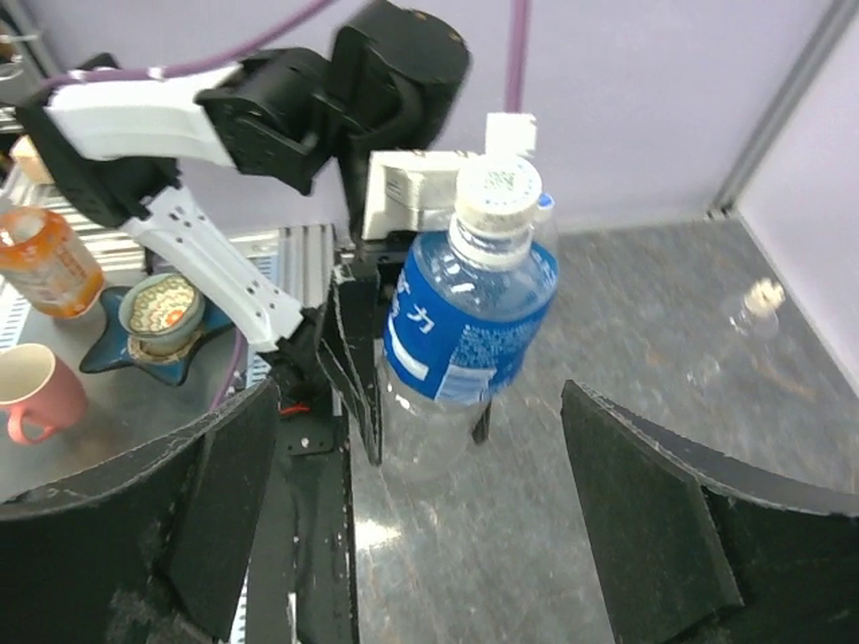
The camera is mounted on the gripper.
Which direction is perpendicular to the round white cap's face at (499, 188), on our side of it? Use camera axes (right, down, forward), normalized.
[-0.09, -0.40, -0.91]

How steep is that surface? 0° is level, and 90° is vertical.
13 deg

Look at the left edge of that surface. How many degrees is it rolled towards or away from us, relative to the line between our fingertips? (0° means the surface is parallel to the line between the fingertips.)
6 deg away from us

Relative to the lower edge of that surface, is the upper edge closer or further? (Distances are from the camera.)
further

